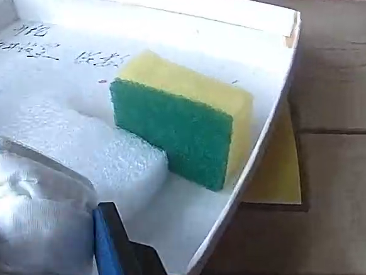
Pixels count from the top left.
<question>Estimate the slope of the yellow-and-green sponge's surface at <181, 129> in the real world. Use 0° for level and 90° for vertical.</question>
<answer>79°.</answer>
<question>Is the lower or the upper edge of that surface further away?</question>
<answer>Lower.</answer>
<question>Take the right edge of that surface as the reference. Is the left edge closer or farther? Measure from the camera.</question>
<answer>Farther.</answer>
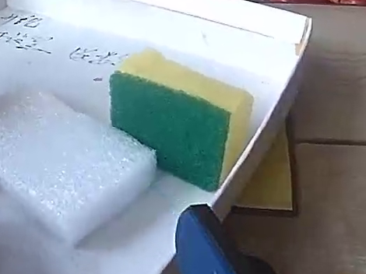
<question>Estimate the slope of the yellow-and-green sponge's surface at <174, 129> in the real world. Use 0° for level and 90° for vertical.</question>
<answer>81°.</answer>
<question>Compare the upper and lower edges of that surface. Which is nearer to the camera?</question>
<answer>Upper.</answer>
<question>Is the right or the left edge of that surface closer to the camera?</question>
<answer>Right.</answer>
